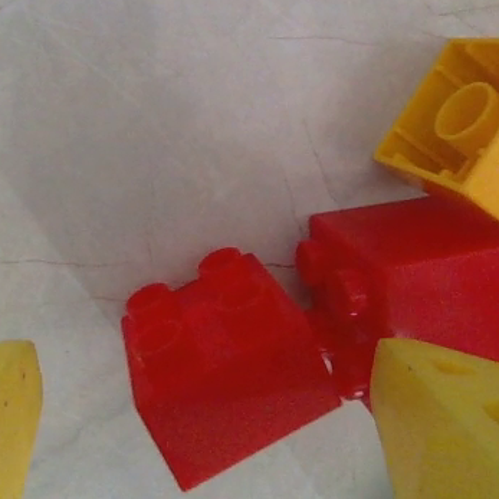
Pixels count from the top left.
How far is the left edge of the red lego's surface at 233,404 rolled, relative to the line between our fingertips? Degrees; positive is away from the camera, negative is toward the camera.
-12
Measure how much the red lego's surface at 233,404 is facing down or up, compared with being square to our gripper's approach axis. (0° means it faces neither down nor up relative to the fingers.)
Up by 19 deg.
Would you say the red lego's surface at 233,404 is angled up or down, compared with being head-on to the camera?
Down.
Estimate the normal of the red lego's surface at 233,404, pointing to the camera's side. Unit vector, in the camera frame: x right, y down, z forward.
[0.28, 0.28, -0.92]
